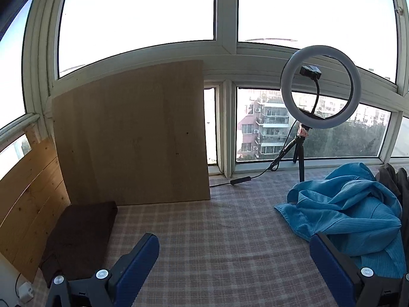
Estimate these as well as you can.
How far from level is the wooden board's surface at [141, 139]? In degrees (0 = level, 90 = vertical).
78 degrees
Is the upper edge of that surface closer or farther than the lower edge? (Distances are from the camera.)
Closer
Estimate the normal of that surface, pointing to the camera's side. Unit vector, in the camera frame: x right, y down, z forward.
(0.01, 0.24, -0.97)
